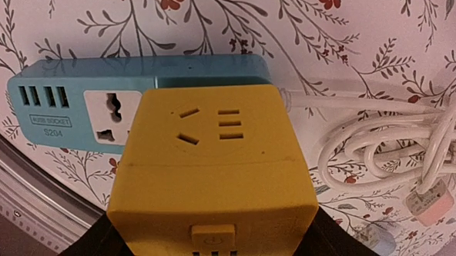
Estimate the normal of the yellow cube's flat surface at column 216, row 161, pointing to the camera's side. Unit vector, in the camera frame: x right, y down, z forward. x=0.02, y=-0.73, z=-0.68
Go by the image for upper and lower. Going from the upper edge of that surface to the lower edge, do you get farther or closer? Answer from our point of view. Closer.
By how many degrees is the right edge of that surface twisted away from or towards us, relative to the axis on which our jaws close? 0°.
